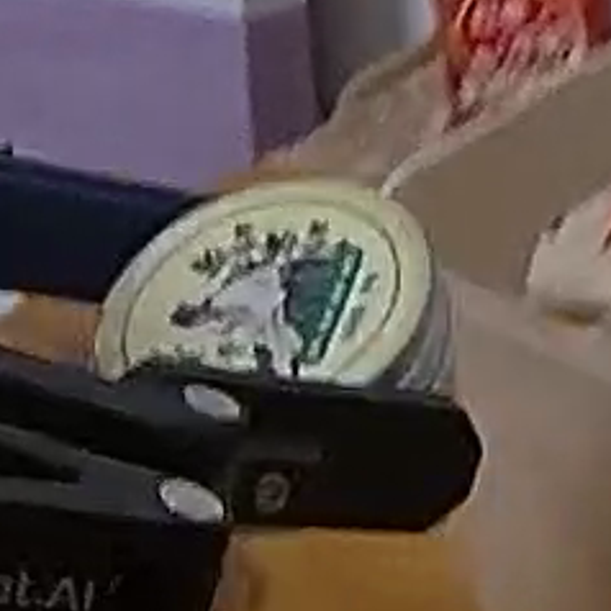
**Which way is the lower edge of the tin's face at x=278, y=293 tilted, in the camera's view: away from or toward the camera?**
Toward.

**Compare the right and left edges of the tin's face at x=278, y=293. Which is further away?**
Left.

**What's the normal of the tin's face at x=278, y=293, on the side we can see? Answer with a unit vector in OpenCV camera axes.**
[-0.38, -0.65, -0.66]

